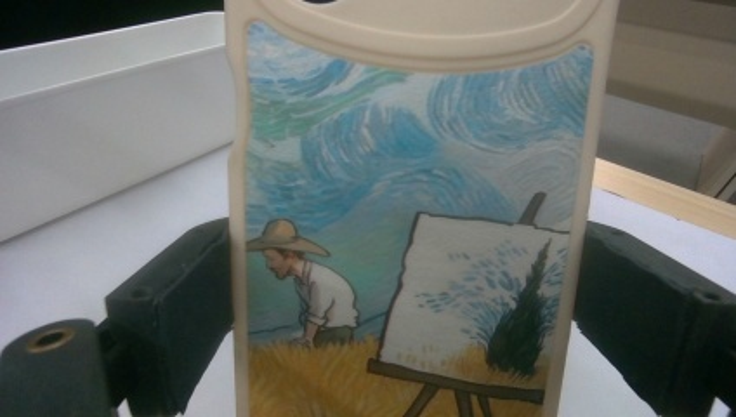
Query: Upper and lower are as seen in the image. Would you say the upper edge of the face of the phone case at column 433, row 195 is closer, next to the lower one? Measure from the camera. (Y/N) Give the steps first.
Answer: Normal (right, down, forward): [0.02, 0.18, -0.98]
Result: Y
